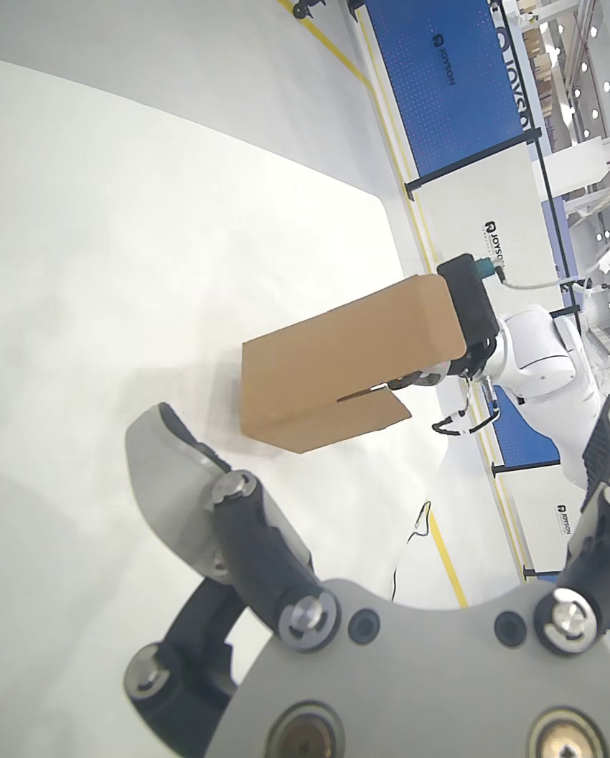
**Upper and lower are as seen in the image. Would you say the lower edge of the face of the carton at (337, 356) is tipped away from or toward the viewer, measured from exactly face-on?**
toward

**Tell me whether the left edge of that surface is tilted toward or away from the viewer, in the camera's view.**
away

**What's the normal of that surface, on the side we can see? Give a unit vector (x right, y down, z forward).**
[-0.60, -0.19, -0.78]

